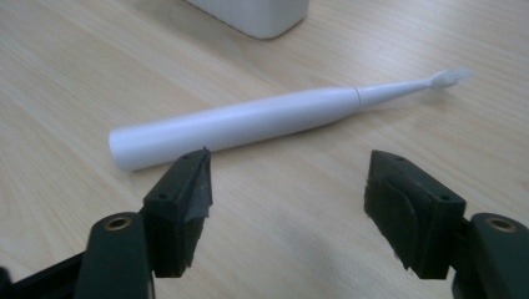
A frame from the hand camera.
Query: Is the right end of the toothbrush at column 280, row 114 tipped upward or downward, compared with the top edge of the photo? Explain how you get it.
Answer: Ends: right column 471, row 73; left column 110, row 151
Result: up
